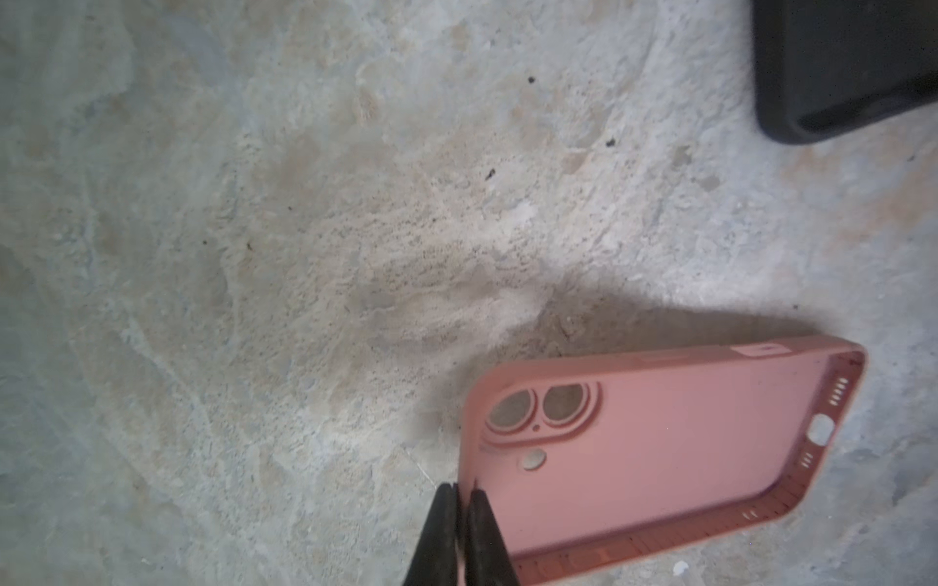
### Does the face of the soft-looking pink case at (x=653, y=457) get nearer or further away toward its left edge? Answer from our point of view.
nearer

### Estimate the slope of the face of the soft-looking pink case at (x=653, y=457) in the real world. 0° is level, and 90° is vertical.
14 degrees

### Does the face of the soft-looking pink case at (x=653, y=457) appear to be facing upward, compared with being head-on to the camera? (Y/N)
N

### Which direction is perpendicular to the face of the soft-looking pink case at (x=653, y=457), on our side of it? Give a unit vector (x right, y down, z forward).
(0.26, 0.25, -0.93)

